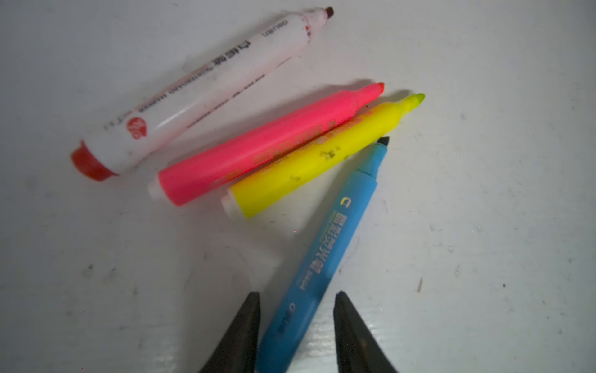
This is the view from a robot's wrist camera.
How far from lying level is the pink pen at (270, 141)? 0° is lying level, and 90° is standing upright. 1 degree
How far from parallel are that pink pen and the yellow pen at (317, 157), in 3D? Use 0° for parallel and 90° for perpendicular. 2 degrees
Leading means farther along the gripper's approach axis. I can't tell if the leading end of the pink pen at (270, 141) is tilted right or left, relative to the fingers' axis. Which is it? Right
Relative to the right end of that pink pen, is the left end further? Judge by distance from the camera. No
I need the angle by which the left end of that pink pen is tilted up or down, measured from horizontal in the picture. Down by 25 degrees
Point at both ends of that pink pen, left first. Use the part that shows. (152, 197) and (384, 87)
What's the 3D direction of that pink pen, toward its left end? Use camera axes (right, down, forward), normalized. (-0.85, 0.45, -0.26)
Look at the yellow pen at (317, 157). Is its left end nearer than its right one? Yes
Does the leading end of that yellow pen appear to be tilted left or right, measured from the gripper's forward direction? Right
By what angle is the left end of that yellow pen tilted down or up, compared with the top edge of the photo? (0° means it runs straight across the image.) Down by 31 degrees
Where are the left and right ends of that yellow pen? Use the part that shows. (225, 211) and (424, 94)
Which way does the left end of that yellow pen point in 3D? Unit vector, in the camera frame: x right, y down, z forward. (-0.84, 0.48, -0.26)
